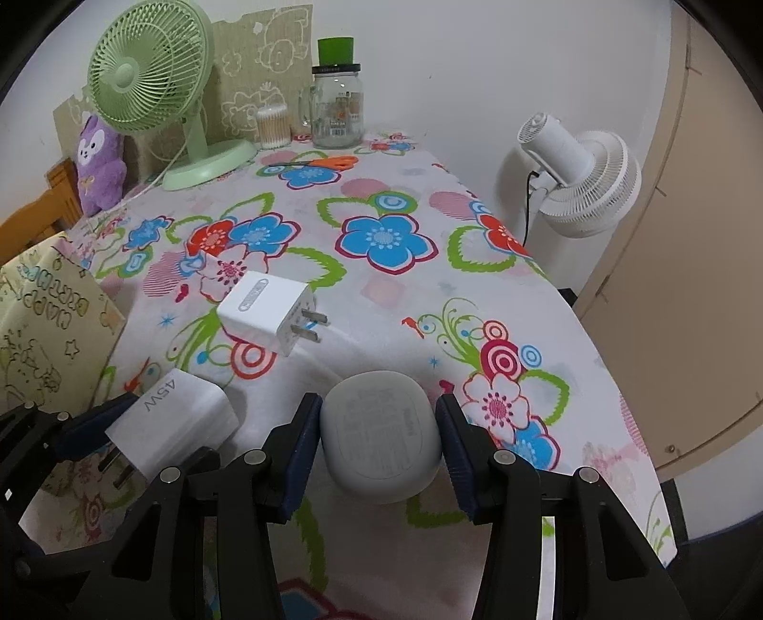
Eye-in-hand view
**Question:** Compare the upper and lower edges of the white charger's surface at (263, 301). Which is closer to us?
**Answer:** Lower.

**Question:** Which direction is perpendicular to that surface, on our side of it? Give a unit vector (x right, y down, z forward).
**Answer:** [0.03, -0.65, -0.76]

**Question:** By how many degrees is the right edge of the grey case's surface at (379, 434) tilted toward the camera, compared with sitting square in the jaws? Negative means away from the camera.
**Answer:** 3

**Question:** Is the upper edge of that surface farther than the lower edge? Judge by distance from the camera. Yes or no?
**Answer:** Yes.

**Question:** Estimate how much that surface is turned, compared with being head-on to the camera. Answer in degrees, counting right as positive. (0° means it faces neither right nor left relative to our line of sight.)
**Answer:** -2

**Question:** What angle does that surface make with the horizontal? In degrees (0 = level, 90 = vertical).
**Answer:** 4°.

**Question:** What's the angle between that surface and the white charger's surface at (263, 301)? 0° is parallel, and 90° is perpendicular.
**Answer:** 4°.

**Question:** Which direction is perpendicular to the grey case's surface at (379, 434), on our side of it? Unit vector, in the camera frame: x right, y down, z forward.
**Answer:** [-0.04, -0.65, -0.76]

